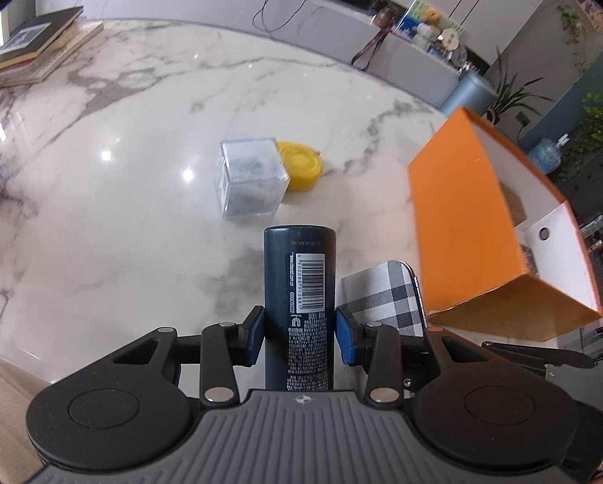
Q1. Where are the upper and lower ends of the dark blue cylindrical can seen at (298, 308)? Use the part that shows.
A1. (298, 225) and (299, 391)

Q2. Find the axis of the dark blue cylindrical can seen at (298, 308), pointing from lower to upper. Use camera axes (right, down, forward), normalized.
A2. (0.00, -0.98, 0.18)

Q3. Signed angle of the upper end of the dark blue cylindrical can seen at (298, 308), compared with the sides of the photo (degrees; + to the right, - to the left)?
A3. 0

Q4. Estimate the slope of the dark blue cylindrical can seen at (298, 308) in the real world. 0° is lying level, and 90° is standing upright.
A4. 18°

